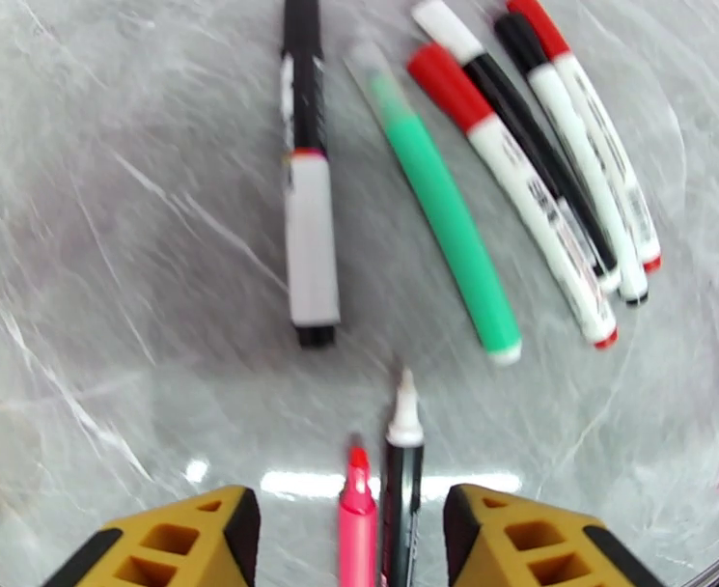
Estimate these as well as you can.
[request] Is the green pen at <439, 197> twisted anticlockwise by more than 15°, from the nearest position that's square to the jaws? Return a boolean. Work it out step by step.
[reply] Ends: upper <351, 42>; lower <512, 363>
Axis, lower to upper (right, down, forward): (-0.44, -0.90, -0.07)
Fingers: (-0.01, -0.44, 0.90)
Result: True
